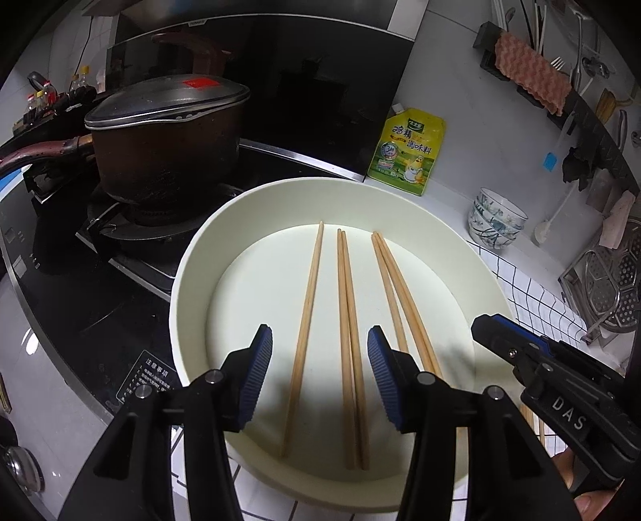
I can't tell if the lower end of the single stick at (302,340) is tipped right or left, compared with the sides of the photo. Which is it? Left.
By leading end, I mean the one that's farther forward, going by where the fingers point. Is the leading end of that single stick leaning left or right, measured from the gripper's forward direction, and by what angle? Right by 7 degrees.
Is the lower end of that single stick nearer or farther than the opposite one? Nearer.
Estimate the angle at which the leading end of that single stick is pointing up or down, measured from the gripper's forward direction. Up by 32 degrees.
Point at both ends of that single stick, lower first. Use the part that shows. (284,457) and (322,221)
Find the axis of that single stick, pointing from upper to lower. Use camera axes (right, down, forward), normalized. x=-0.11, y=0.71, z=-0.69
